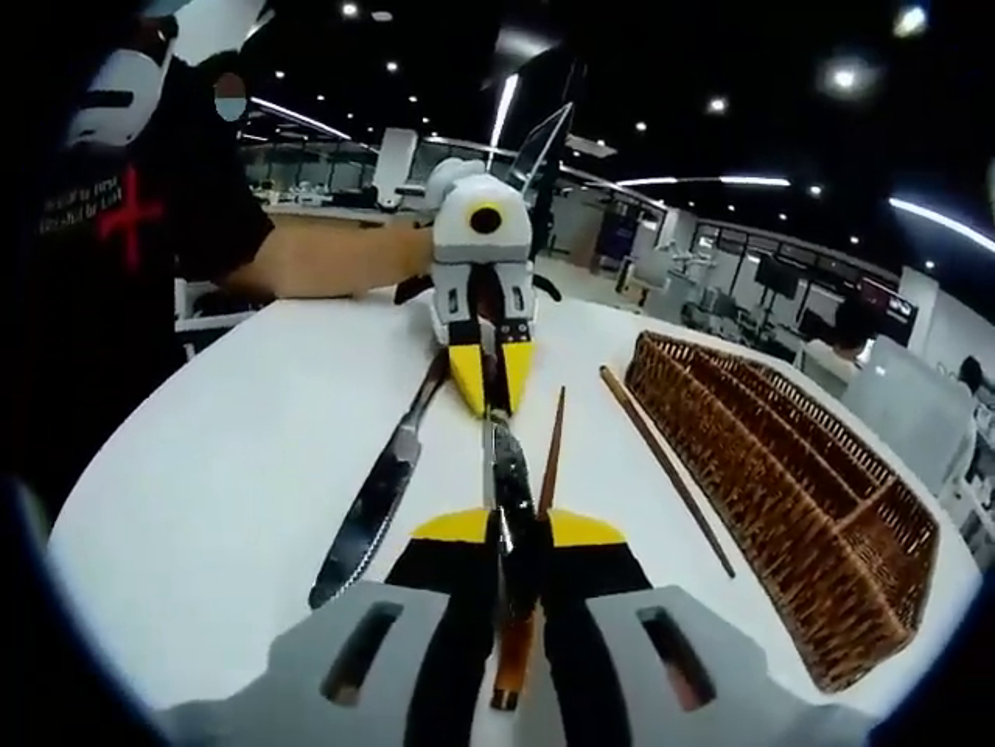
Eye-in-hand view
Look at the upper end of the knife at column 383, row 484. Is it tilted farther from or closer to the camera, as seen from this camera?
farther
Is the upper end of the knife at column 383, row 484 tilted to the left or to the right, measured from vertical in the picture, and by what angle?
25° right
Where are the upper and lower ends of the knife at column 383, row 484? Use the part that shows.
column 449, row 352 and column 327, row 616
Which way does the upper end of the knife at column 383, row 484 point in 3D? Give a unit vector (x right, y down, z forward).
[0.09, -0.45, 0.89]
